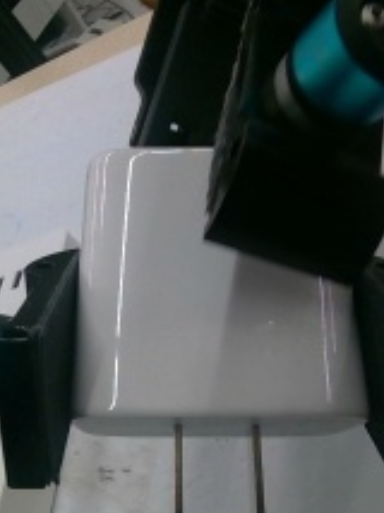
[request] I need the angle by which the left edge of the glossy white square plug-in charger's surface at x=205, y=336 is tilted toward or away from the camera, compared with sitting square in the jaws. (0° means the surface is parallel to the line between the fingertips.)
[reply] 2 degrees toward the camera
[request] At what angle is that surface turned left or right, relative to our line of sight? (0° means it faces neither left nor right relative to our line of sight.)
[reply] 7 degrees right
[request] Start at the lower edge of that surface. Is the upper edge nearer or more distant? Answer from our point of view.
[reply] more distant
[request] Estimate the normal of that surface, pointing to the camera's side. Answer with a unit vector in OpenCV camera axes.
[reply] [0.09, -0.40, -0.91]
